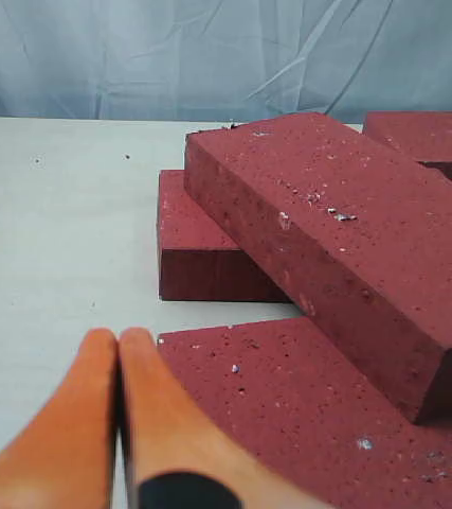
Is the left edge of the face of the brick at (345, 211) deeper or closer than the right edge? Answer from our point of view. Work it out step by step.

Normal (right, down, forward): (0.11, -0.80, -0.59)
Result: Closer

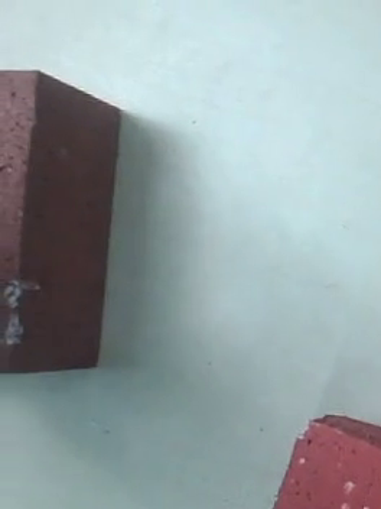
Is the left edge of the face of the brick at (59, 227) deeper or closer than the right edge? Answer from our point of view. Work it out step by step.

Normal (right, down, forward): (0.85, 0.05, -0.52)
Result: Closer

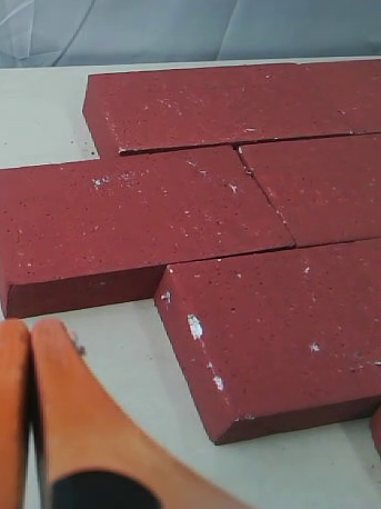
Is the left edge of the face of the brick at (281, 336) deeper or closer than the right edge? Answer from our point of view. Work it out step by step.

Normal (right, down, forward): (0.27, -0.59, -0.76)
Result: Closer

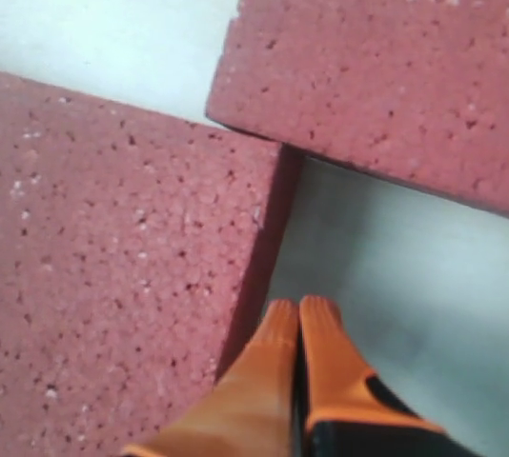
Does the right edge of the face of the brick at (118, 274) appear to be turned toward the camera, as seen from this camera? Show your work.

Normal (right, down, forward): (-0.21, 0.07, -0.98)
Result: Yes

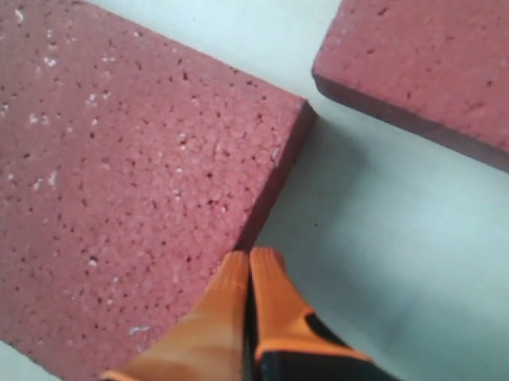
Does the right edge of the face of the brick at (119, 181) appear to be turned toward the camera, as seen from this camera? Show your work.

Normal (right, down, forward): (-0.22, 0.08, -0.97)
Result: Yes

